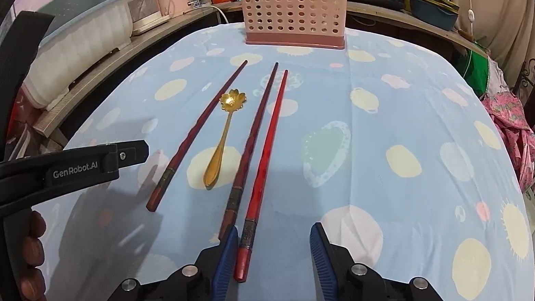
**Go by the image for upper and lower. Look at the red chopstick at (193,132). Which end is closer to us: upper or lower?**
The lower end

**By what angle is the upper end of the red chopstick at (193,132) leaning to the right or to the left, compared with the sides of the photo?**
33° to the right

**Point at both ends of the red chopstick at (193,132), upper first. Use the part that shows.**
(247,60) and (149,211)

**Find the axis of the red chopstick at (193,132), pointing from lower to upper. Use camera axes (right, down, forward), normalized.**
[0.25, -0.73, 0.63]

